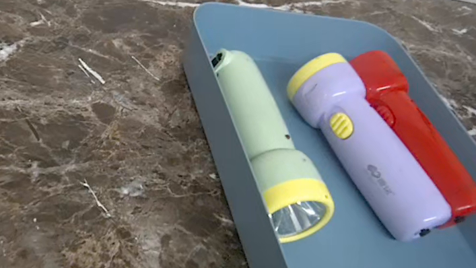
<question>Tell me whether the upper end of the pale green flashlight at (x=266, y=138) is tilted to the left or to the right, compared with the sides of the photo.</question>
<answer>left</answer>
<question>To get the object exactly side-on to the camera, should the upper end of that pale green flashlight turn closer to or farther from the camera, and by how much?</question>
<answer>turn it closer to the camera by 37 degrees</answer>
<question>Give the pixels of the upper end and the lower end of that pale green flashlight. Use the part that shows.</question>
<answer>(x=224, y=48) and (x=310, y=235)</answer>
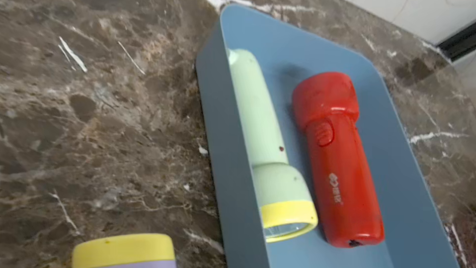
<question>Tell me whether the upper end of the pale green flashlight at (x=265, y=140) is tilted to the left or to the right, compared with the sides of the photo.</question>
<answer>left</answer>
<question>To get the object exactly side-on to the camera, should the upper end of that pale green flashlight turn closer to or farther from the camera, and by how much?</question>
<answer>turn it closer to the camera by 31 degrees</answer>
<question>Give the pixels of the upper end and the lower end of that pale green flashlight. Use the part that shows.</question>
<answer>(x=238, y=46) and (x=294, y=237)</answer>
